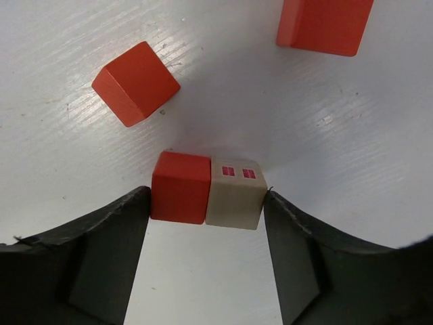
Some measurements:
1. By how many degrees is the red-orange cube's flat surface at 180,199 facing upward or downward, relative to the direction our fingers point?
27 degrees up
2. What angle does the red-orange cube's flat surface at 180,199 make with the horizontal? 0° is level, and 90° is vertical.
2 degrees
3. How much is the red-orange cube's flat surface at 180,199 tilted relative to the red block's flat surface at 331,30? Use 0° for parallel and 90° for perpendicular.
2 degrees
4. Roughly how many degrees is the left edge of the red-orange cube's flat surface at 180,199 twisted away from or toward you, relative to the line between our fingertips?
0 degrees
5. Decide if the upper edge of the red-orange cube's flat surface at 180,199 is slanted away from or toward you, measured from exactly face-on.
toward
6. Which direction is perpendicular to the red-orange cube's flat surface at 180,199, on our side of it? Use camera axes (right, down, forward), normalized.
x=0.00, y=0.40, z=-0.92
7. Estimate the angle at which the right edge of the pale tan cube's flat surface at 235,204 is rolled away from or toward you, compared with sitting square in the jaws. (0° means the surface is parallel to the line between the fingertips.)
2 degrees away
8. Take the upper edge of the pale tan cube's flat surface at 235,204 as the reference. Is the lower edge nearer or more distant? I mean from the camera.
more distant
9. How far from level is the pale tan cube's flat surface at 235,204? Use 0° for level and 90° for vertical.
0 degrees
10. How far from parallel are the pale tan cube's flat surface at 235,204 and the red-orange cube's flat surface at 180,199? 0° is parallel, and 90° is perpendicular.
2 degrees
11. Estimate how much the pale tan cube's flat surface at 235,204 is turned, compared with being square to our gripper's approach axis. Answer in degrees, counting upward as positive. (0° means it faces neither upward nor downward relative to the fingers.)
25
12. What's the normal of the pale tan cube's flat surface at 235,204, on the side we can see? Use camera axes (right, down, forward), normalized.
x=0.03, y=0.42, z=-0.91
